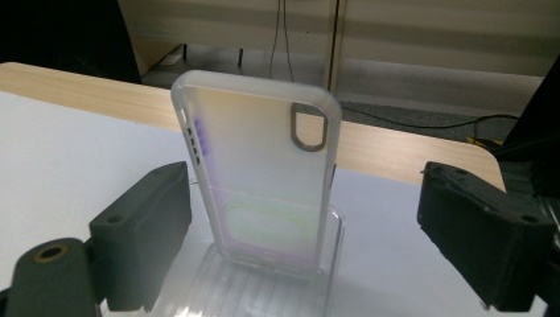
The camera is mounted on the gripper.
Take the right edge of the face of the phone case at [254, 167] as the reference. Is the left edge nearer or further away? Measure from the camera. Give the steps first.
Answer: Normal (right, down, forward): [-0.21, 0.69, -0.69]
Result: further away
